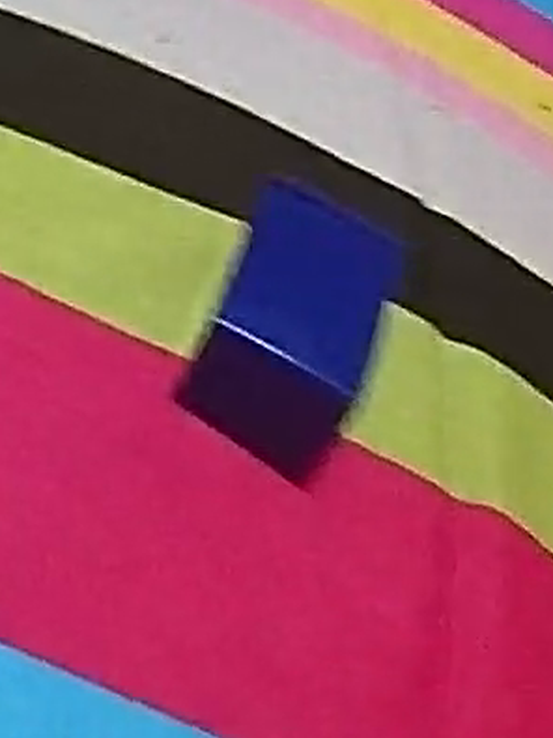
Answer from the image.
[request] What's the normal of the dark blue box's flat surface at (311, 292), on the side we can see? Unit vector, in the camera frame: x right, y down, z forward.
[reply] (0.38, -0.58, -0.72)
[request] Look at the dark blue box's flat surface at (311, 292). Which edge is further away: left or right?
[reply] The right edge.
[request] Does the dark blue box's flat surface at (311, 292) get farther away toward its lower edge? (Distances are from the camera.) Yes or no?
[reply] No.
